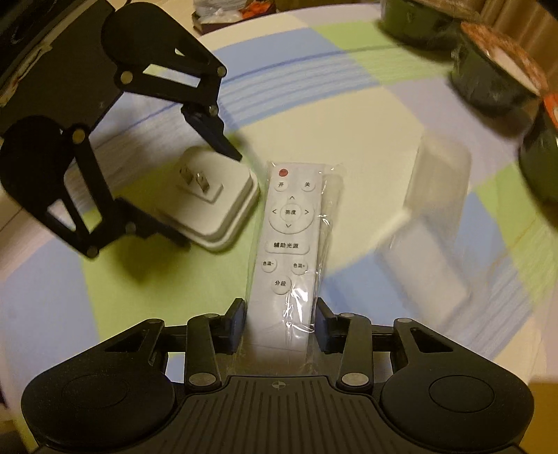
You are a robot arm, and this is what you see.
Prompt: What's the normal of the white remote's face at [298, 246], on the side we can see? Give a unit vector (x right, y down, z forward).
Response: [-0.10, -0.35, -0.93]

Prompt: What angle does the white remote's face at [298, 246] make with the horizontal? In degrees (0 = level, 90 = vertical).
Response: 6°.

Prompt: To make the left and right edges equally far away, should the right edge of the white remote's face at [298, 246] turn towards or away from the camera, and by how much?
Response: Turn it away from the camera by 2°.

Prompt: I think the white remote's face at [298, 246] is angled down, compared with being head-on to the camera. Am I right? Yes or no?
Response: No.

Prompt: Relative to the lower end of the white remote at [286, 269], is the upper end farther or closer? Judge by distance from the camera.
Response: Farther.

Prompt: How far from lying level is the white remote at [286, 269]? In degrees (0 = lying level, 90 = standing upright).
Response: 1°.

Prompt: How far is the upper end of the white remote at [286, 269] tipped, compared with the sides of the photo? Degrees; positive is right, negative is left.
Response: 9

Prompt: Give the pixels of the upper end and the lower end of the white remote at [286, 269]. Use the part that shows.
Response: [301, 162] and [269, 375]

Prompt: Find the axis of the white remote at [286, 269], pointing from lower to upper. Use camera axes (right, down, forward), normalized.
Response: [0.15, -0.92, 0.36]

